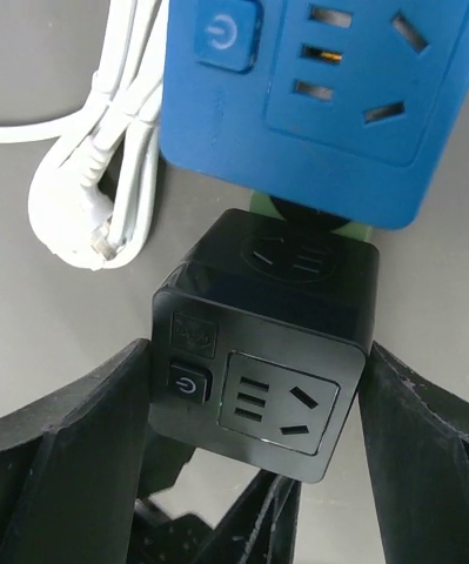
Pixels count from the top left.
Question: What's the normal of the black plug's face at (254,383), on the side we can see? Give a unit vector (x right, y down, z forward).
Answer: [-0.29, 0.43, -0.86]

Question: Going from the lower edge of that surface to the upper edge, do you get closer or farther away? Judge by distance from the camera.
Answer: closer

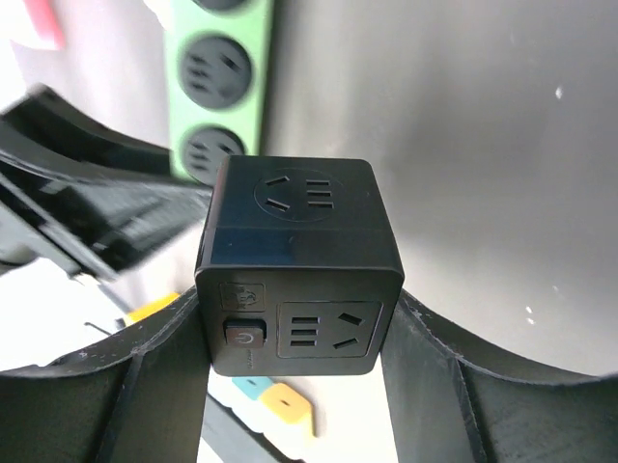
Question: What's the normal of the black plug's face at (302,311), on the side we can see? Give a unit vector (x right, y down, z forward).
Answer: [0.05, 0.63, -0.78]

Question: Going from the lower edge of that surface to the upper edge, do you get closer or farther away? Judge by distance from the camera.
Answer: closer

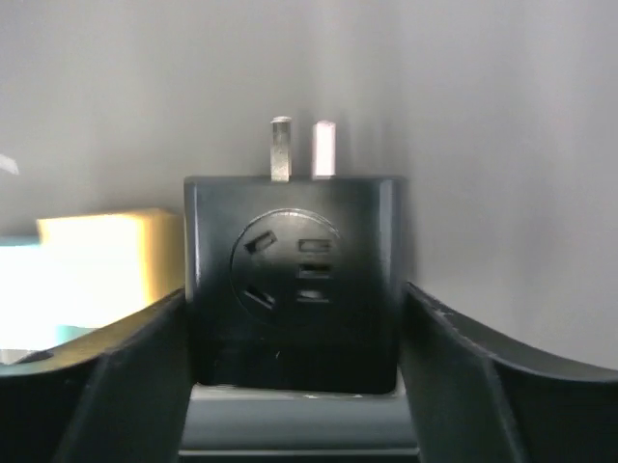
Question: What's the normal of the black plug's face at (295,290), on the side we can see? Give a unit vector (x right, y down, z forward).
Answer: [-0.10, 0.08, -0.99]

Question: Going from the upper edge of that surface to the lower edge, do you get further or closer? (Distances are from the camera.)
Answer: further

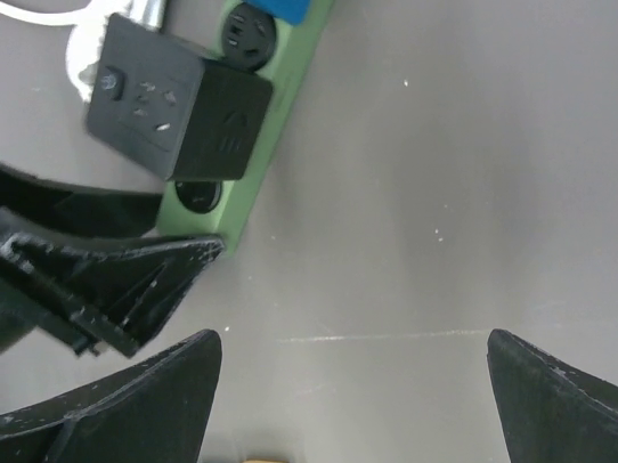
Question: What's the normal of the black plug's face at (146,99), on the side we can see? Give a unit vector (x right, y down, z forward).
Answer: [-0.45, 0.10, -0.89]

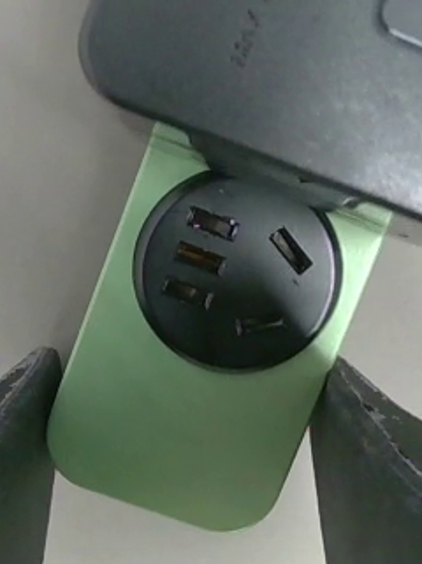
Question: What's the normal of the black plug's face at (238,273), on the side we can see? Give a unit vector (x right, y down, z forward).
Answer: [0.03, 0.13, -0.99]

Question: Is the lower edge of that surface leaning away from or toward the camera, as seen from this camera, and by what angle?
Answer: 7 degrees away

